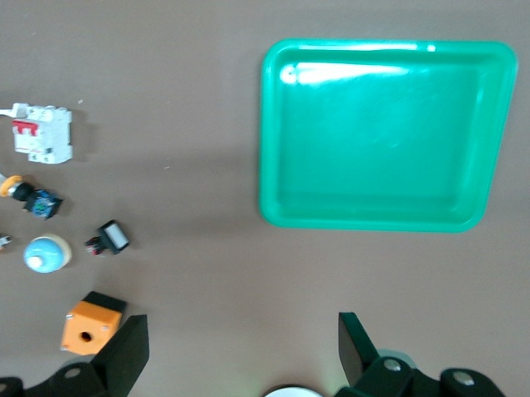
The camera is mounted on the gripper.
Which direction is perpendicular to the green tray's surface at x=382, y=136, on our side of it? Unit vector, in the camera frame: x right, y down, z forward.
(-0.05, 0.28, -0.96)
